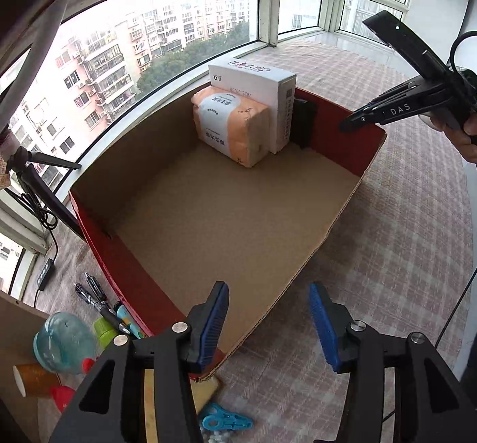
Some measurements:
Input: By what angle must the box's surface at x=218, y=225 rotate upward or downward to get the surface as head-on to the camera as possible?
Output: Turn it down by 25°
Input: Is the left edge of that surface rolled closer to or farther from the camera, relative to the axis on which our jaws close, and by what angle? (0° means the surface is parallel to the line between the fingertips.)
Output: Closer by 1°
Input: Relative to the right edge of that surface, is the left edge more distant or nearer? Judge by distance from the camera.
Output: More distant
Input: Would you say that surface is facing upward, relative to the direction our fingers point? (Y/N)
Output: Y
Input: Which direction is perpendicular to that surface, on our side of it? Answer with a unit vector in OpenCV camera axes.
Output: [-0.10, -0.44, -0.89]
